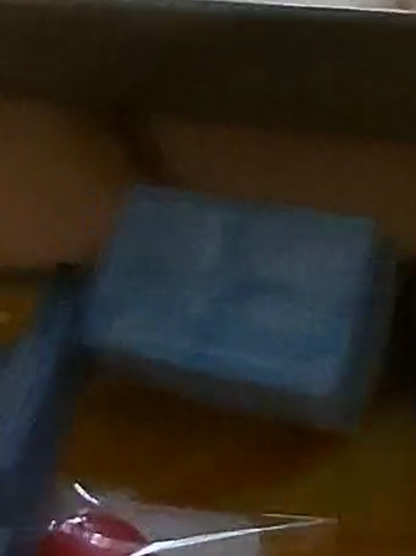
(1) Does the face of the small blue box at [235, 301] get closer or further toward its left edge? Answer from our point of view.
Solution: Further
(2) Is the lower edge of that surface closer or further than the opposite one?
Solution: Closer
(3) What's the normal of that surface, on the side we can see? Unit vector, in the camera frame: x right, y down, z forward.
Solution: [-0.22, -0.38, -0.90]
